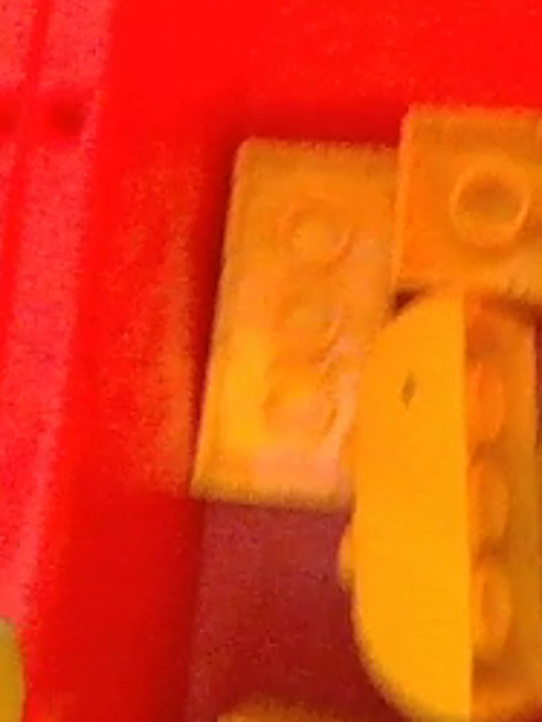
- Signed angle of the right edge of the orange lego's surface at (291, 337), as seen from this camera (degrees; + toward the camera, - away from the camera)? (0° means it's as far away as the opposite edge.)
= 8
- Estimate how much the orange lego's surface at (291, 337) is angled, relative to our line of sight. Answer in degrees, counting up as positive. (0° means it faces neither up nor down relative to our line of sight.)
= 8
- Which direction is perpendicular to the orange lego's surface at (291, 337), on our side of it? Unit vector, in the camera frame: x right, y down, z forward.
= [-0.16, -0.12, -0.98]
